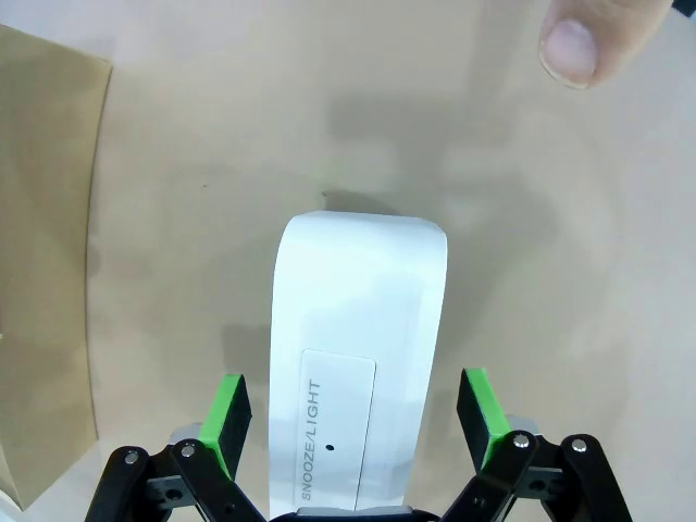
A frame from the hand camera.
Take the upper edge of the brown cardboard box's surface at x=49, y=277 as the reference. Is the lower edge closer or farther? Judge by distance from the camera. farther
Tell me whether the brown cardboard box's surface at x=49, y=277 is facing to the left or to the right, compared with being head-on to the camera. right
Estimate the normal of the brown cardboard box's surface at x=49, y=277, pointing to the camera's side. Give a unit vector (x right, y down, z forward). x=0.98, y=0.20, z=-0.06
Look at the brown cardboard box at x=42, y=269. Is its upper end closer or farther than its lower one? closer
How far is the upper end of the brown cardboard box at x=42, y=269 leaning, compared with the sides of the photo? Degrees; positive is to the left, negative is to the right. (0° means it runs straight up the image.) -1
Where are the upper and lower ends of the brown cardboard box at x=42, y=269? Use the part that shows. x=81, y=37 and x=72, y=503
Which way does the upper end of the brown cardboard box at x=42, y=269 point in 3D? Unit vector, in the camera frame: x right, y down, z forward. x=0.19, y=-0.97, z=-0.15
